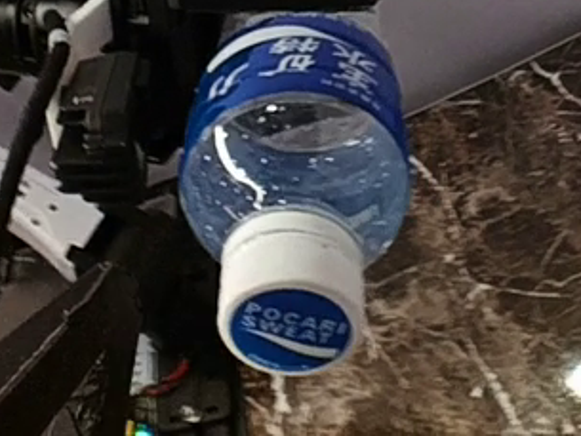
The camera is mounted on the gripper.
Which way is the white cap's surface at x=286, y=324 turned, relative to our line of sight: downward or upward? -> down
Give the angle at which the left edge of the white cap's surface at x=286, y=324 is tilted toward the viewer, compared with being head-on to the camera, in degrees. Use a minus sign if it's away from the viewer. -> -2
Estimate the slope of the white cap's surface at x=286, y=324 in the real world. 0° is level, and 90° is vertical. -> 76°
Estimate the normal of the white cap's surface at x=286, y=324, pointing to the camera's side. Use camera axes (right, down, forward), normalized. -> x=-0.02, y=0.57, z=-0.82
